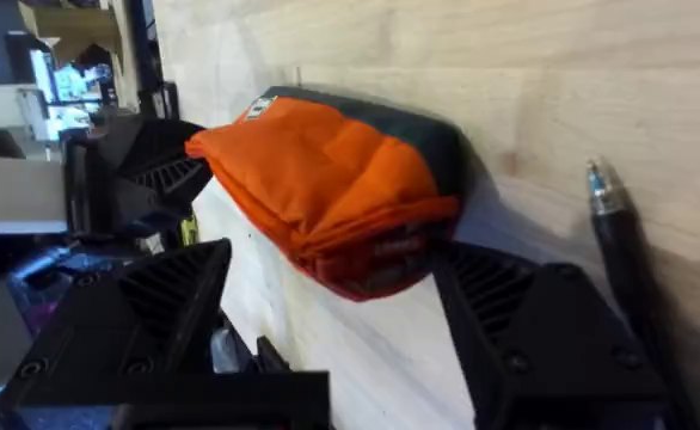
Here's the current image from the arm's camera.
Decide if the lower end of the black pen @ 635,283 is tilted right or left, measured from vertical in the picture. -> right
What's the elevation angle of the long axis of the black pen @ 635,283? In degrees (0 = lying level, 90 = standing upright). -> 1°
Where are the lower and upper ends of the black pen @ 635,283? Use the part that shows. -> 685,429 and 594,160
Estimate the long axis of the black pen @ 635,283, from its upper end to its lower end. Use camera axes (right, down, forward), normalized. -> [0.26, 0.96, -0.08]
